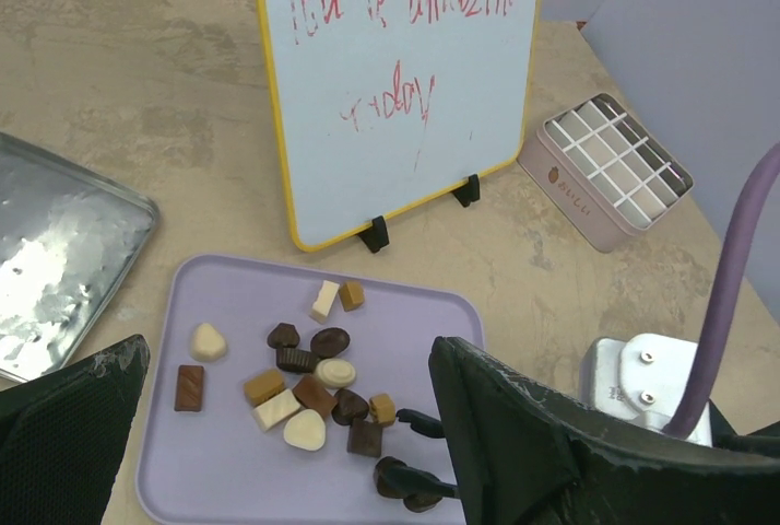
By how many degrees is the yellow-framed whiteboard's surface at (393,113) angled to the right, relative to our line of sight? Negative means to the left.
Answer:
45
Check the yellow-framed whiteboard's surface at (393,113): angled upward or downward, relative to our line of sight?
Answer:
Down.
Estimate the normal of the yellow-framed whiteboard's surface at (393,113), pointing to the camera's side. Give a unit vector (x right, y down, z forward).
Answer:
(0.68, 0.37, -0.63)
